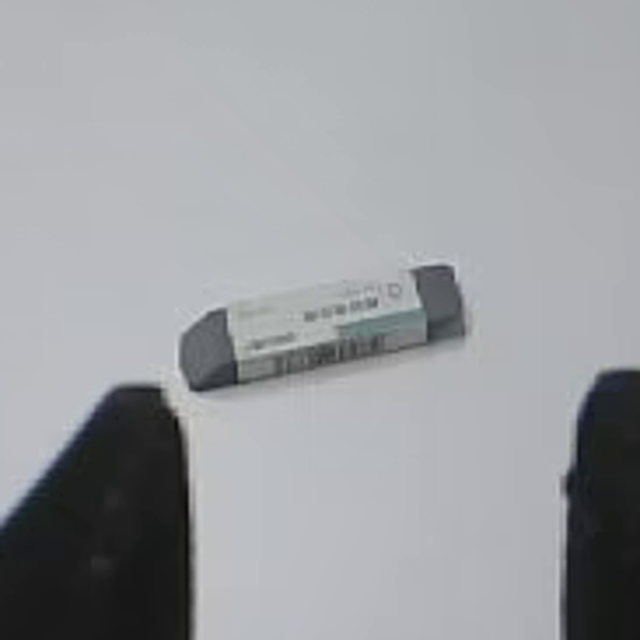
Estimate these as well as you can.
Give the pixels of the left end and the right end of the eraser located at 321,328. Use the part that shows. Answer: 180,358 and 461,299
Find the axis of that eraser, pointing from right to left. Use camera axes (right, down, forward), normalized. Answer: (-0.98, 0.20, -0.09)
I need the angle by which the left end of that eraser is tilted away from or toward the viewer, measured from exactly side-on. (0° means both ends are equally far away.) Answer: Toward the viewer by 5°
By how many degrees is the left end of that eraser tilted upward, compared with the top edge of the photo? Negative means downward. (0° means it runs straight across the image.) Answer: -12
